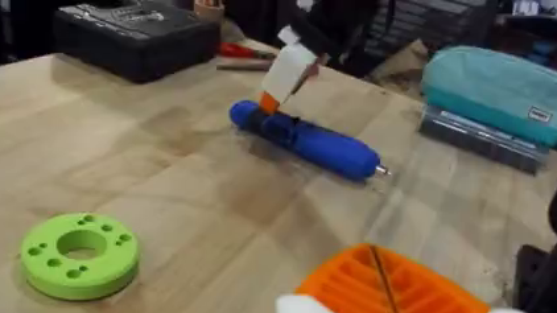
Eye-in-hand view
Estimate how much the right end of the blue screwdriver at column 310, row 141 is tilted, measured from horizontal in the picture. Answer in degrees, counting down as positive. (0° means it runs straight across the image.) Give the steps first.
Ends: right column 389, row 174; left column 231, row 109
Result: 22
